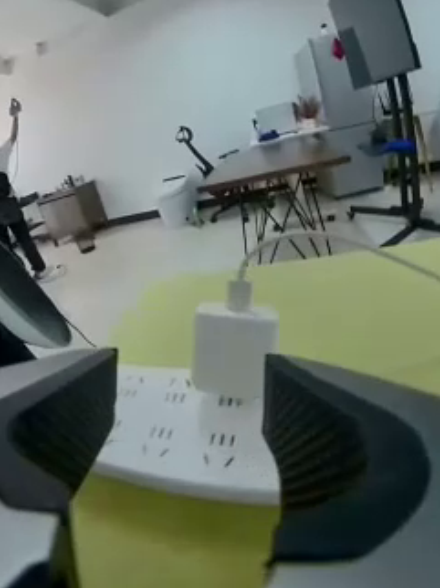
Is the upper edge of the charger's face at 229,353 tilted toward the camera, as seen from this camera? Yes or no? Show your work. Normal (right, down, forward): x=-0.19, y=0.19, z=-0.96
Result: Yes.
